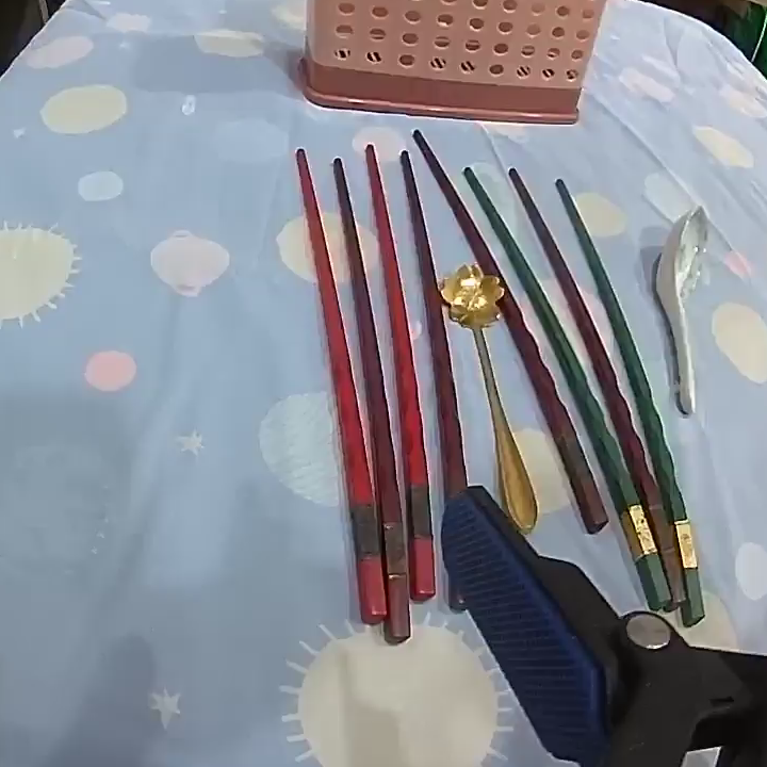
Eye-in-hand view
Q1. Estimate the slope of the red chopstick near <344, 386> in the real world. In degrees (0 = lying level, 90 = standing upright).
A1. 1°

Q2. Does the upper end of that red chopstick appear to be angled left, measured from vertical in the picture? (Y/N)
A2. Y

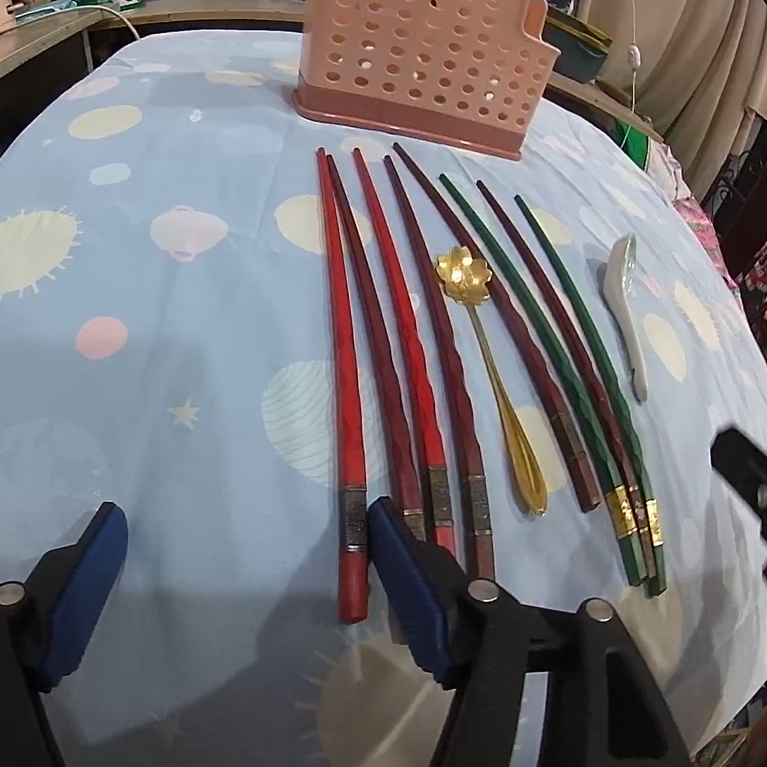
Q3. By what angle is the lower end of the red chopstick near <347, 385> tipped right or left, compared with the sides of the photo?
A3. 4° right

